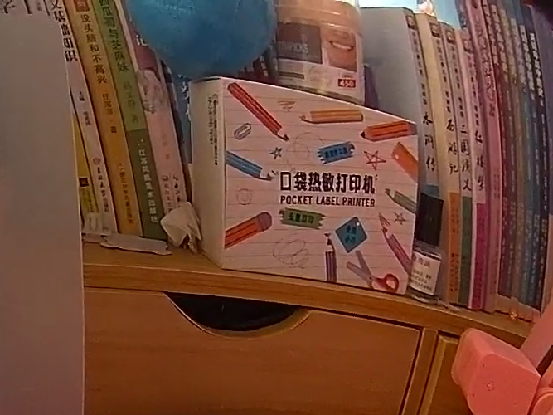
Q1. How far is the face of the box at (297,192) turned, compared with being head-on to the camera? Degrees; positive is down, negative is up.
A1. 5

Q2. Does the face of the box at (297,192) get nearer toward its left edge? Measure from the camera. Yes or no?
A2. yes

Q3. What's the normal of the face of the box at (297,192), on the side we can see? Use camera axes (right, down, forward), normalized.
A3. x=0.38, y=0.11, z=-0.92

